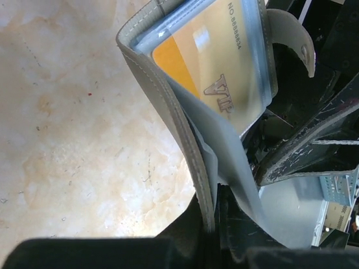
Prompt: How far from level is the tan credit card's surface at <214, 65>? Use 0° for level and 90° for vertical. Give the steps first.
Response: Normal (right, down, forward): [0.56, 0.37, -0.74]
Up: [0.74, -0.01, -0.67]
Result: 24 degrees

